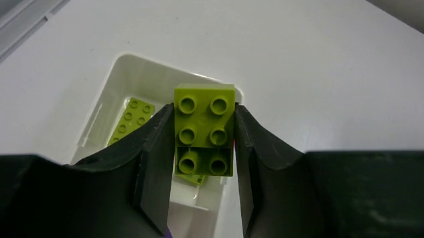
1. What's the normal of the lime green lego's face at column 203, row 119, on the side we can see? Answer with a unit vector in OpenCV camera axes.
(-0.04, 0.21, -0.98)
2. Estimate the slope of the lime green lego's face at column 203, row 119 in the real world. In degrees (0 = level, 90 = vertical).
32°
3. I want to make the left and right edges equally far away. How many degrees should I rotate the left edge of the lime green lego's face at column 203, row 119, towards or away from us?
turn it towards us by 4°
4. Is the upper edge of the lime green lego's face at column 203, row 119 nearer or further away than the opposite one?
nearer
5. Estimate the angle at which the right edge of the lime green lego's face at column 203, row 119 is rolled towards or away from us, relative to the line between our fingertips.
towards us by 1°
